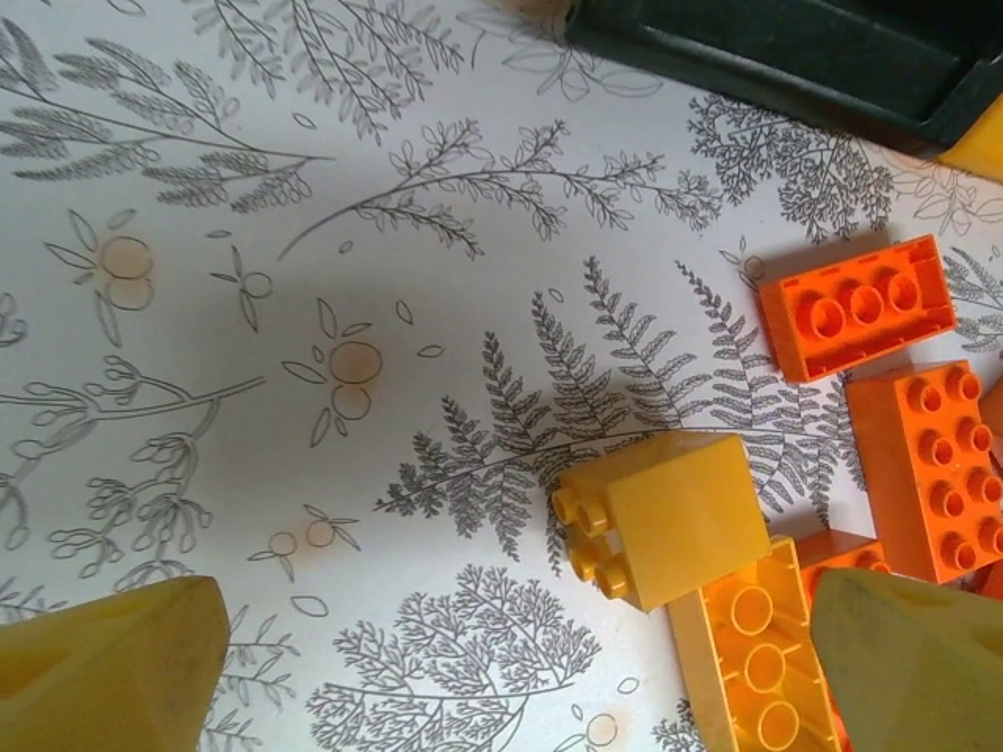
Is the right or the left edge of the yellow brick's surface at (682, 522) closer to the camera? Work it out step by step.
Normal (right, down, forward): (0.26, -0.06, -0.96)
Result: left
